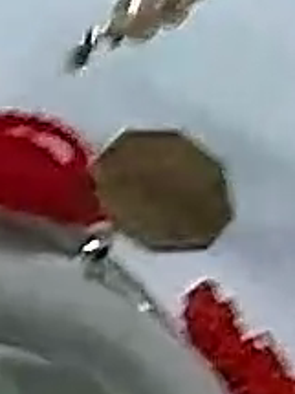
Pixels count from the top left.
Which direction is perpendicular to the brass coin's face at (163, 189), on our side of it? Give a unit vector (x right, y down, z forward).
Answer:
(0.21, -0.57, -0.79)
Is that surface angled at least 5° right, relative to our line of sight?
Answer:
Yes.
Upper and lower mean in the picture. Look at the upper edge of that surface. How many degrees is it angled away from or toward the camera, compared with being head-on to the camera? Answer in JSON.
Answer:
{"direction": "away", "degrees": 36}
